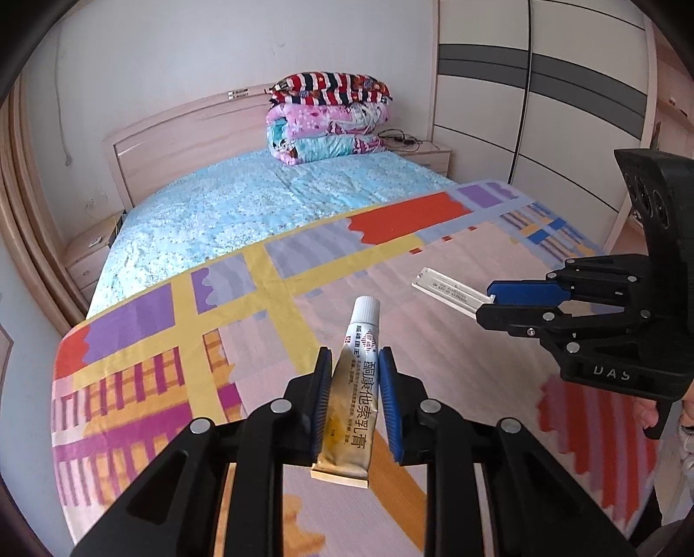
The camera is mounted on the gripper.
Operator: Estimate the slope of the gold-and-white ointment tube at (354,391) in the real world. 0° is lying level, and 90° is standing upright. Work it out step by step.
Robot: Ends: upper (368,296); lower (339,484)
Axis, lower to upper (right, down, forward): x=0.16, y=-0.66, z=0.74
Up: x=-0.01, y=-0.71, z=-0.70
Result: 3°
